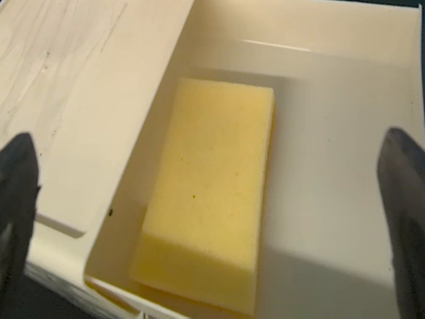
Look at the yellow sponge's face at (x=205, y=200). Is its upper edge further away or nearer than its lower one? Further away
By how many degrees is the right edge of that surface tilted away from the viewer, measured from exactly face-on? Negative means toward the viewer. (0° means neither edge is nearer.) -7
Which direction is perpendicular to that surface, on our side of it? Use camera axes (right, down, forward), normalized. [-0.10, -0.32, -0.94]
